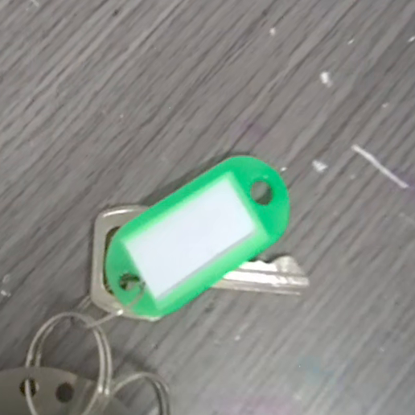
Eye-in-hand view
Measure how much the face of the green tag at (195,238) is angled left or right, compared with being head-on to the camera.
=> 16° right
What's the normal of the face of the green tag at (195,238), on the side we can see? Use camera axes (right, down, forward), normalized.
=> x=0.29, y=-0.16, z=-0.94
